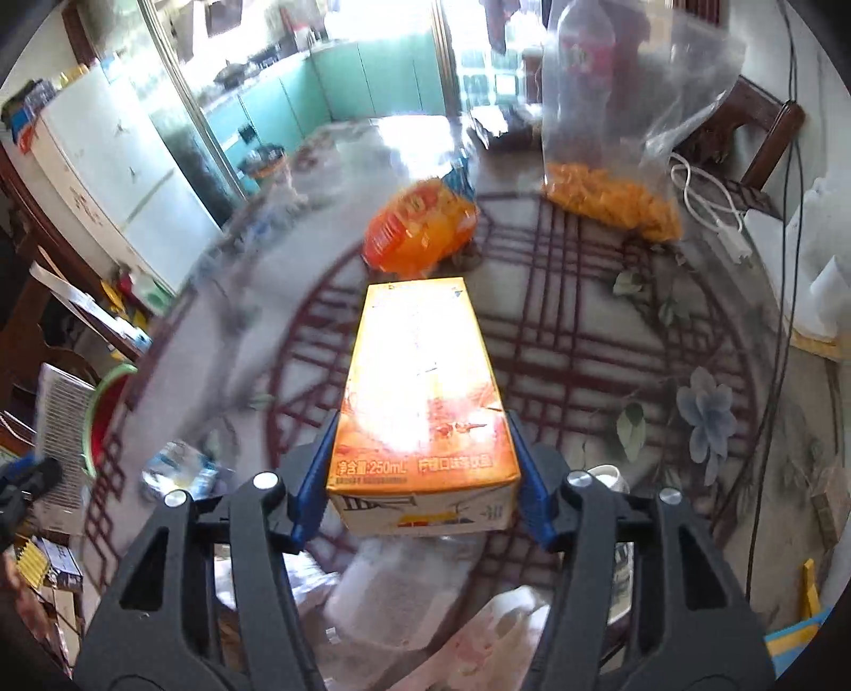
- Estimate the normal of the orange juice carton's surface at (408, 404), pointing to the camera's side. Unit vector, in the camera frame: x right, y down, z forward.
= x=-0.06, y=-0.78, z=-0.62
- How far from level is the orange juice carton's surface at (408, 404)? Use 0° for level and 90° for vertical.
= 23 deg
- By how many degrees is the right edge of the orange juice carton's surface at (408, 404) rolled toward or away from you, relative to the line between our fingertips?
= toward me by 4 deg
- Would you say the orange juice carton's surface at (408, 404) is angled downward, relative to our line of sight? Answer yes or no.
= no
